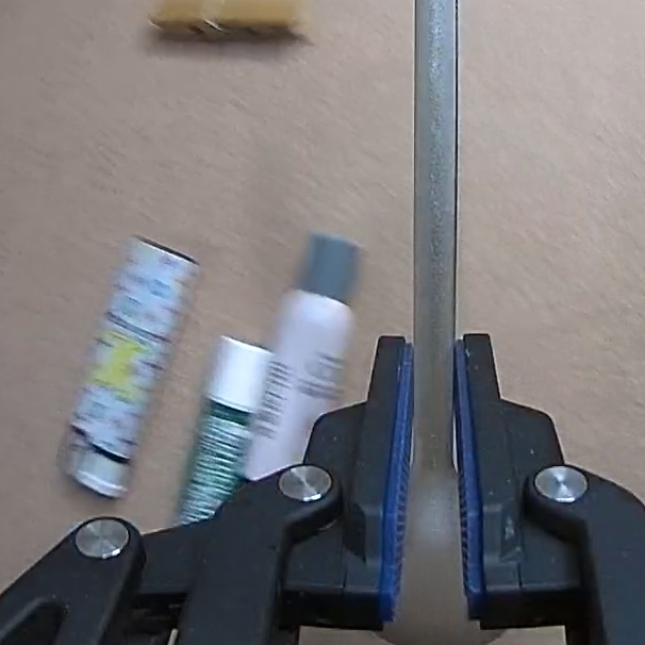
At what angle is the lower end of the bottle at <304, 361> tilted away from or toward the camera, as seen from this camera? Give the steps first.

Ends: lower <271, 484>; upper <339, 238>
Axis, upper to lower (right, down, forward): x=-0.27, y=0.95, z=-0.13
Result: 4 degrees toward.

